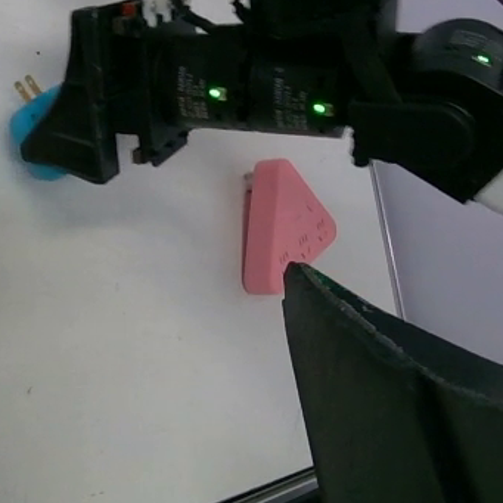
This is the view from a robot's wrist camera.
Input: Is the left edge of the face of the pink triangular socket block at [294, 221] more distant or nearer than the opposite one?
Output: nearer
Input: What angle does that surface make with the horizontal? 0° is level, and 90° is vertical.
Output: 10°
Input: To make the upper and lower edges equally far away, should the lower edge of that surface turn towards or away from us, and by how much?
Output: turn it away from us by 3°
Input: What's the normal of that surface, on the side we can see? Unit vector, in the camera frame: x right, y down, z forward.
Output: x=0.81, y=0.00, z=-0.59
